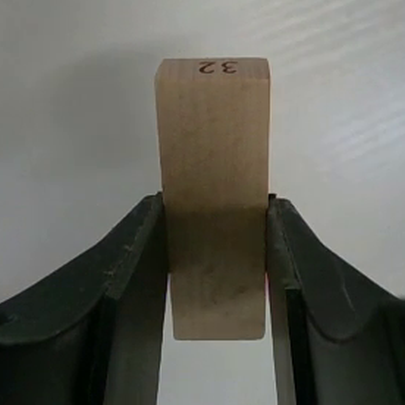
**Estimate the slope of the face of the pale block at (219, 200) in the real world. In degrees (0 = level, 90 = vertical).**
9 degrees

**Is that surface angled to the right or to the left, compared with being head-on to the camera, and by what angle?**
0 degrees

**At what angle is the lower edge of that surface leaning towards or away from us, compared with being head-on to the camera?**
33 degrees away from us

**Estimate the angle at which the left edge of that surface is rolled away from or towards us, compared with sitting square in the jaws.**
1 degree towards us

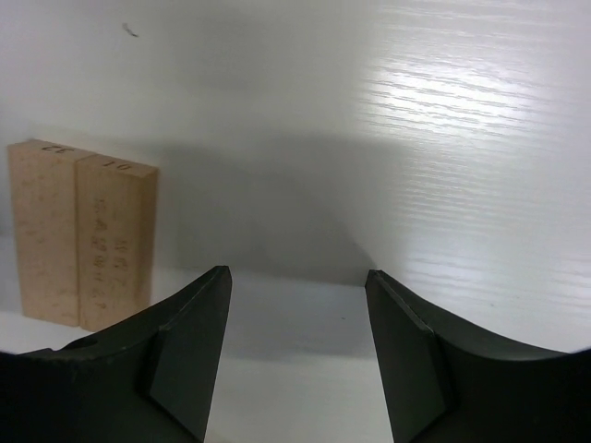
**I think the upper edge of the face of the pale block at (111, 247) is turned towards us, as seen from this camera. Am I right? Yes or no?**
yes

